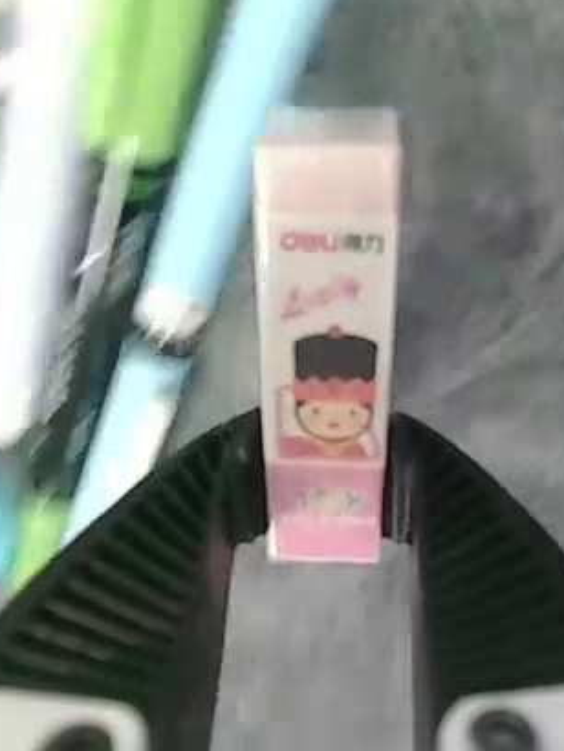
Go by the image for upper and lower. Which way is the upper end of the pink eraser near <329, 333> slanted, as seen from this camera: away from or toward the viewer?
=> toward
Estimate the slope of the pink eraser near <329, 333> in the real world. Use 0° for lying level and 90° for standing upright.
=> 9°
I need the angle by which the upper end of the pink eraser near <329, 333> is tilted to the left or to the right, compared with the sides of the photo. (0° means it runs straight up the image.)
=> 1° right
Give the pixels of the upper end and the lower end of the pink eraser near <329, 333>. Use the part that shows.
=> <334, 107> and <324, 562>
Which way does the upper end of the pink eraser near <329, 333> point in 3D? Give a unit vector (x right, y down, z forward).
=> x=-0.02, y=-0.80, z=-0.60
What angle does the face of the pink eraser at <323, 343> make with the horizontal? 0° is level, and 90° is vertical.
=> 9°
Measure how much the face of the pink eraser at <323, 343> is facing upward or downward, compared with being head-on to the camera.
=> 36° down
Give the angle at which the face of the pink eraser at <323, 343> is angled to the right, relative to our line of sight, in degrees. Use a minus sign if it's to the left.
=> -6
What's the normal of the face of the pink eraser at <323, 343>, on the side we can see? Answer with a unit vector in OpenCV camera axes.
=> x=-0.13, y=0.61, z=-0.78
